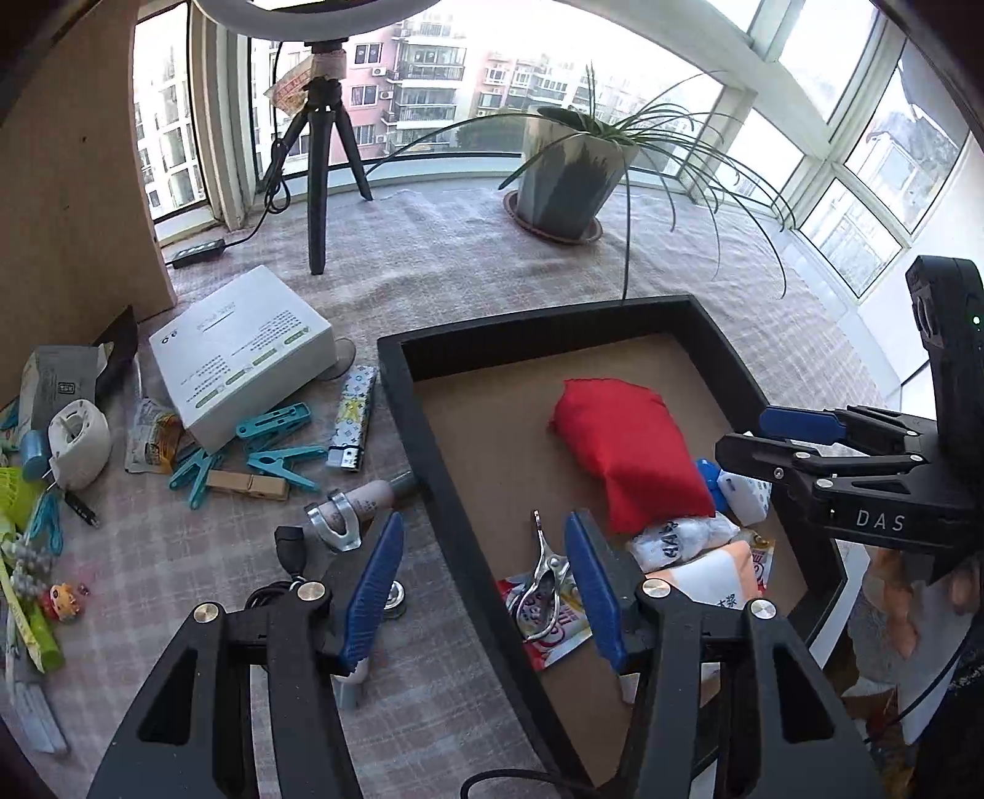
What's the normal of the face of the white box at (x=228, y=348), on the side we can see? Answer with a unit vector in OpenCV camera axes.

[0.16, -0.59, -0.79]

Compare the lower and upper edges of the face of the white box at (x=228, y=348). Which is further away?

Upper

